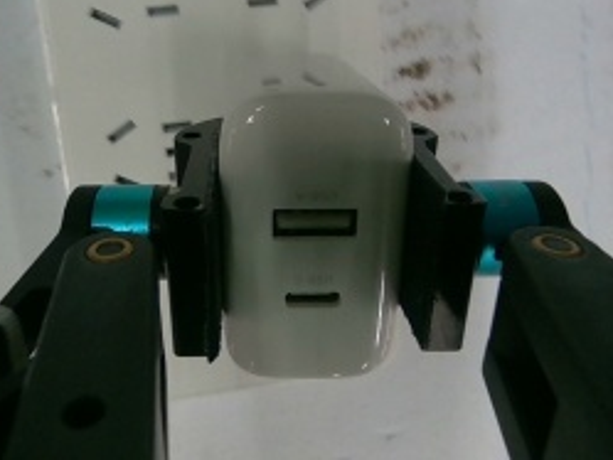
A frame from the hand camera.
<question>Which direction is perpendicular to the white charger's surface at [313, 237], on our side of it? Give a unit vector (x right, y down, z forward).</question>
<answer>[0.10, 0.38, -0.92]</answer>
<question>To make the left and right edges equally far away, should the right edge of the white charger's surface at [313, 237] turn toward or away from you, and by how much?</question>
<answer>turn it 7 degrees toward me</answer>
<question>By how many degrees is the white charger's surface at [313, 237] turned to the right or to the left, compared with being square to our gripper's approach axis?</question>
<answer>1 degree left</answer>
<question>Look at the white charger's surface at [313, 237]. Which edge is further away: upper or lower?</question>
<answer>lower</answer>
